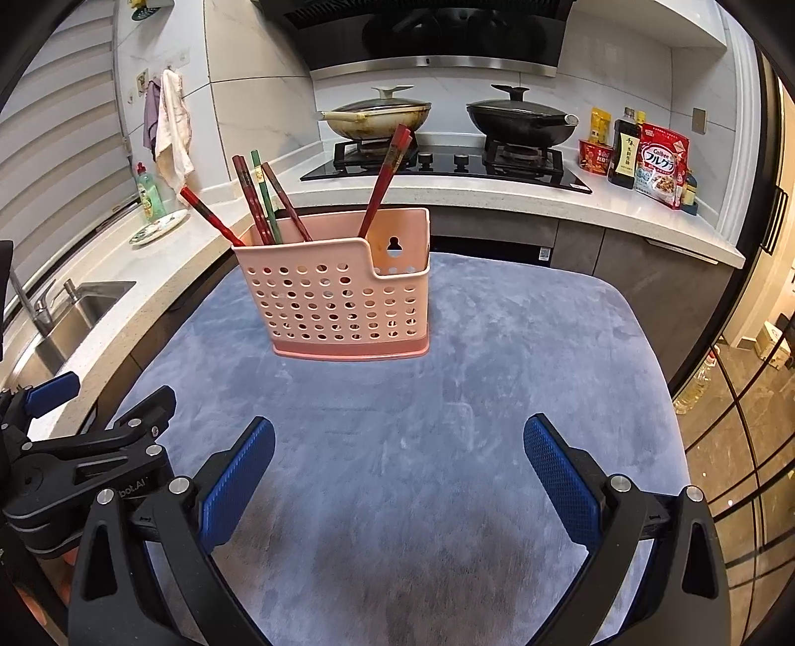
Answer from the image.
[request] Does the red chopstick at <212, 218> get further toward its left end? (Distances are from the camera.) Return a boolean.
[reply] False
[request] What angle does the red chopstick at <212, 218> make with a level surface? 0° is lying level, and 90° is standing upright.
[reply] 65°.
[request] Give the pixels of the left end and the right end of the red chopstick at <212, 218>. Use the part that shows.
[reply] <182, 189> and <242, 248>
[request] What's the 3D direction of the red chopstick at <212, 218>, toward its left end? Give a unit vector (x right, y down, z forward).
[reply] x=-0.40, y=-0.50, z=-0.77
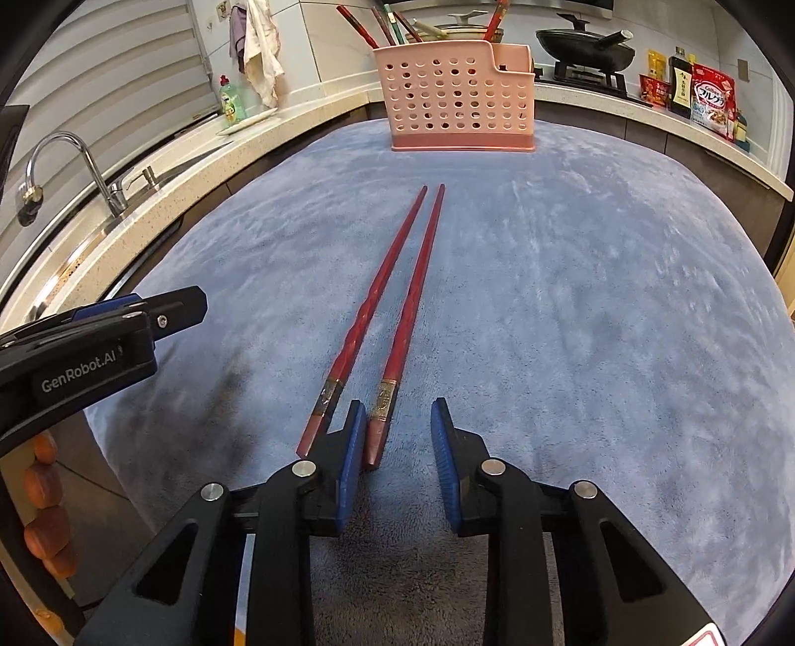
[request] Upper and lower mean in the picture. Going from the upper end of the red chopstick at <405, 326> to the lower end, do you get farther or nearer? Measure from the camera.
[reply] Nearer.
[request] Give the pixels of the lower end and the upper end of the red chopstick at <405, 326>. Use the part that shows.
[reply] <367, 469> and <443, 184>
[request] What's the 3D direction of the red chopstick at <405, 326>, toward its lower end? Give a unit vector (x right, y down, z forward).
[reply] x=-0.22, y=0.75, z=-0.62
